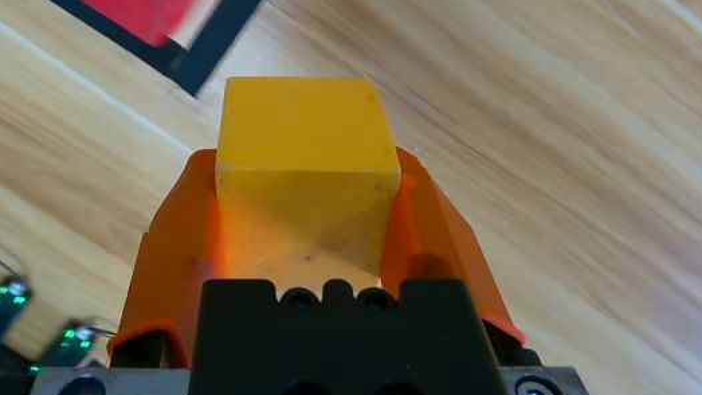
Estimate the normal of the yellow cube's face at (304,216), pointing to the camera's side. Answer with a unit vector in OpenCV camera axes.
x=0.08, y=0.69, z=-0.72
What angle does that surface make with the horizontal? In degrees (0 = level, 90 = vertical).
18 degrees
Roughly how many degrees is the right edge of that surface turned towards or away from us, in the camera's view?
Away from us by 1 degree
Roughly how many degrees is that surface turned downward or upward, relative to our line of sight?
Downward by 46 degrees
